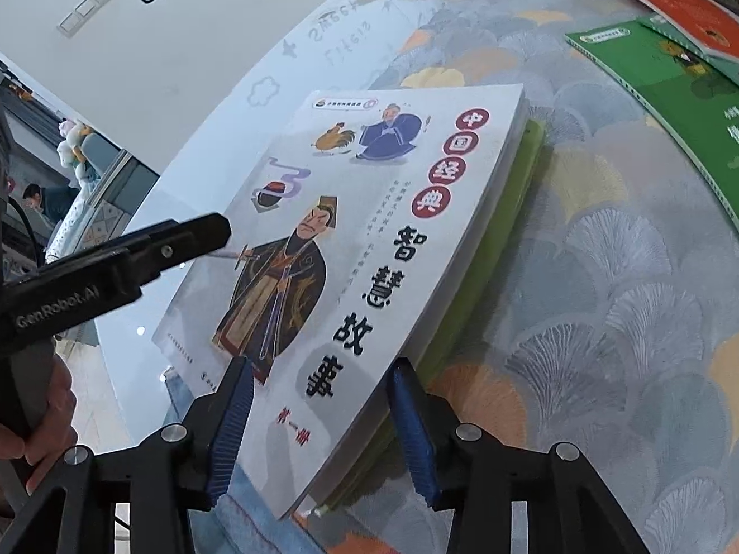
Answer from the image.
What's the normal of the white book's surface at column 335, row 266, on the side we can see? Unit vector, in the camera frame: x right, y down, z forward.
(-0.44, -0.44, -0.79)
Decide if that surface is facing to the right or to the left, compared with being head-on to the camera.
Left.
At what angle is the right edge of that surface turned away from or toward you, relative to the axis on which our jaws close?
34 deg toward.
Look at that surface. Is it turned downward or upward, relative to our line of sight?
Up.
